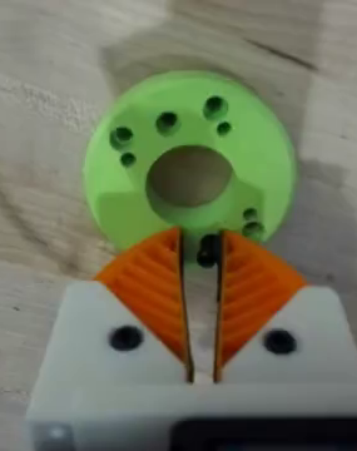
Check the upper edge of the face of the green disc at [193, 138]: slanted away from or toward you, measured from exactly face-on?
toward
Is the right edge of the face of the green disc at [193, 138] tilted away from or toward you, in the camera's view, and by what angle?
away by 2°
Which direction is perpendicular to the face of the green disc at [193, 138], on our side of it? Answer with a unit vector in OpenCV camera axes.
[0.00, 0.49, -0.87]
